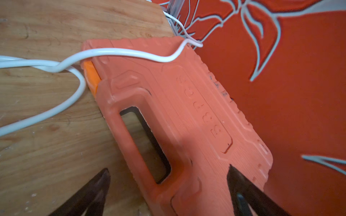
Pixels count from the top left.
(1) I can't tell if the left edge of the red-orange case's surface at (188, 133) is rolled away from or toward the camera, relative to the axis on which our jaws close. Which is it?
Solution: Toward
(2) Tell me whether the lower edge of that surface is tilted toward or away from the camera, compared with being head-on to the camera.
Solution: Toward
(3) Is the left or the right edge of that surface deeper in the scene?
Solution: Right
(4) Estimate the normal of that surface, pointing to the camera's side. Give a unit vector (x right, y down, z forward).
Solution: [0.42, -0.46, -0.78]
